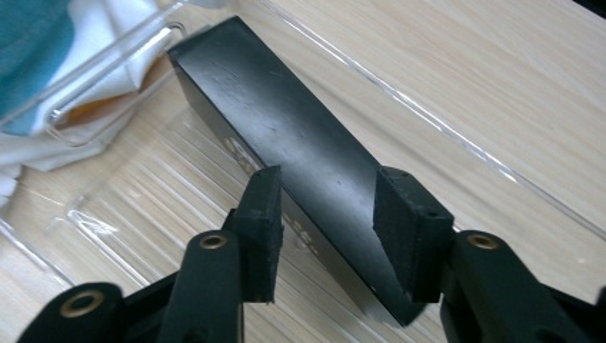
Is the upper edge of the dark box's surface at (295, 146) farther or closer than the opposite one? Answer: Farther.
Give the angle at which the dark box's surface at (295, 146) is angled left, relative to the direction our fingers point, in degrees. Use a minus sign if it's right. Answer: -7
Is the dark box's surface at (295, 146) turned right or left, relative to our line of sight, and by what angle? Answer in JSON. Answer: {"direction": "right", "degrees": 6}
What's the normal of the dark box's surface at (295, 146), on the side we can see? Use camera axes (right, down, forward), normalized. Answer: x=0.11, y=-0.31, z=-0.94
